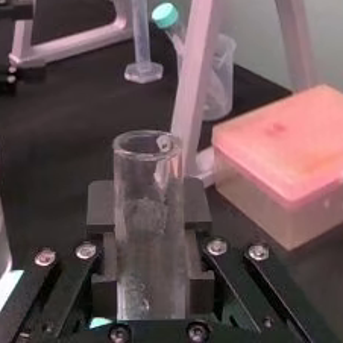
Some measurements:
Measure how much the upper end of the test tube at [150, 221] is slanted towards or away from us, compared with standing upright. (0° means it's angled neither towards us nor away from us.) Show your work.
Ends: upper [152, 131]; lower [149, 320]
Axis, lower to upper (right, down, forward): (0.02, -0.98, -0.17)
Up: (-0.03, -0.81, -0.59)
Result: away from us by 26 degrees

